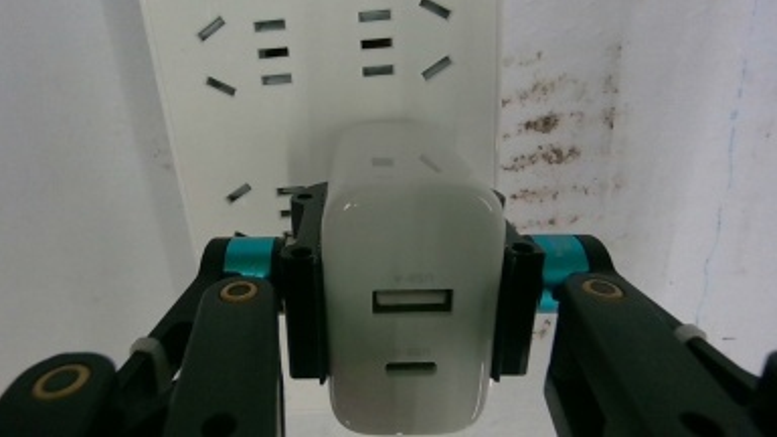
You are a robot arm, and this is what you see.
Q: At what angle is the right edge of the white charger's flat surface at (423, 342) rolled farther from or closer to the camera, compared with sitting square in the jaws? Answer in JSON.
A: {"direction": "closer", "degrees": 1}
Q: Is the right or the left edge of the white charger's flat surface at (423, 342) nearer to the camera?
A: left
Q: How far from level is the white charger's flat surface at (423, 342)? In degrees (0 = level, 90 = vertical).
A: 1 degree
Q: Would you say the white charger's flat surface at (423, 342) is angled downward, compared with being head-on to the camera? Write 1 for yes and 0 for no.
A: 1
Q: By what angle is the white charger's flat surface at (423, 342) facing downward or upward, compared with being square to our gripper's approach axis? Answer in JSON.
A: {"direction": "down", "degrees": 1}
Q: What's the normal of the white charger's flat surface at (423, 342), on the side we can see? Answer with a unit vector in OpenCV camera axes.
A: x=0.08, y=0.38, z=-0.92
